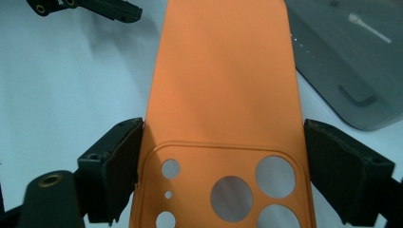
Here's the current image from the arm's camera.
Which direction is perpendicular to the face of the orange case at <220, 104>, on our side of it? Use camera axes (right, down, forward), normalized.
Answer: (-0.02, -0.40, -0.92)
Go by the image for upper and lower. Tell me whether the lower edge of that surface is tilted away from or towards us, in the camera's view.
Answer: towards us
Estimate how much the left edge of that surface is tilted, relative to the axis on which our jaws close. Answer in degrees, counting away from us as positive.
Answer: 2
